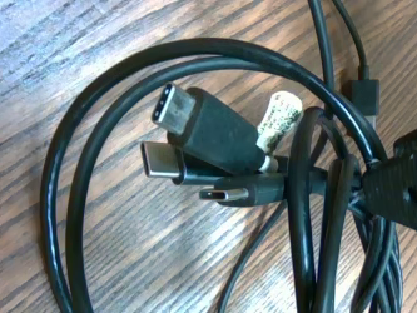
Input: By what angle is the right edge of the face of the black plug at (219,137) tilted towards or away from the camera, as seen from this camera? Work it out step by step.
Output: Normal (right, down, forward): x=0.52, y=0.06, z=-0.85
Result: away by 33 degrees
